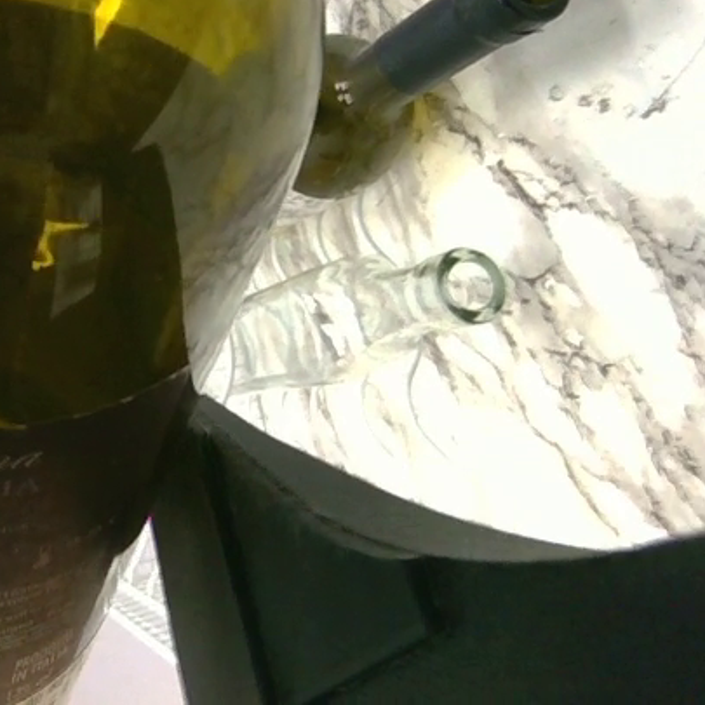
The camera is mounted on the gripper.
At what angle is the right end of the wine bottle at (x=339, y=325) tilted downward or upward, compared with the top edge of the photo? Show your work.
Ends: right (x=503, y=270); left (x=196, y=373)
Result: 18° up
